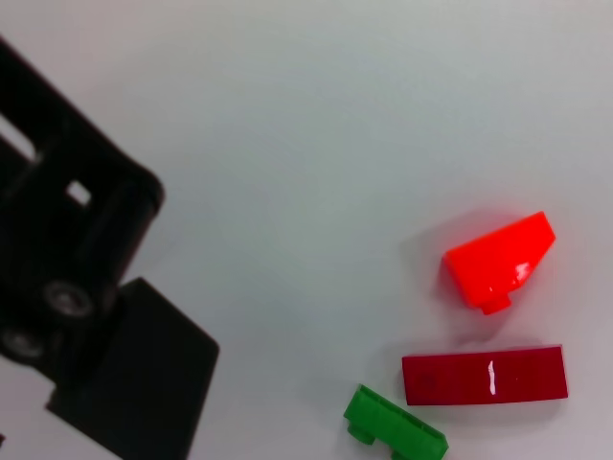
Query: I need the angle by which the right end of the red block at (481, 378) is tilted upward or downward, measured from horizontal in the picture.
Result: Upward by 3 deg.
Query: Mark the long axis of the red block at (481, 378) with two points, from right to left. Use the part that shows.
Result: (565, 373) and (404, 382)
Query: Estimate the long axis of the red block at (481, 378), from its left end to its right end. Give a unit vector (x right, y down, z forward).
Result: [0.97, -0.12, -0.19]
